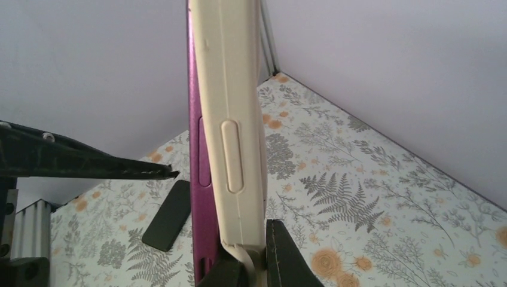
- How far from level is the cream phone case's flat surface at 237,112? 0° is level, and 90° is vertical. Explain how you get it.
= Normal (right, down, forward): x=0.15, y=0.37, z=-0.92
Up: x=-0.24, y=-0.64, z=-0.73
Result: 66 degrees.
